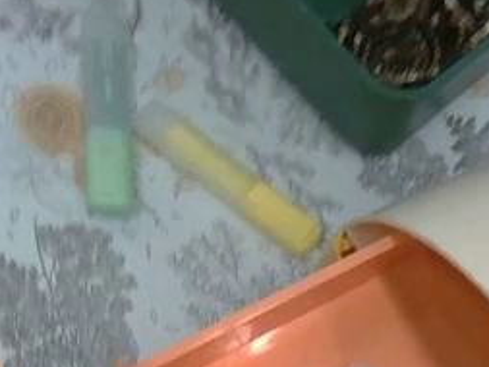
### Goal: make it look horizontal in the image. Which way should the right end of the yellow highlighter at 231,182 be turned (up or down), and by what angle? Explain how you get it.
Ends: right 316,245; left 138,112
Result: turn it up by 37 degrees

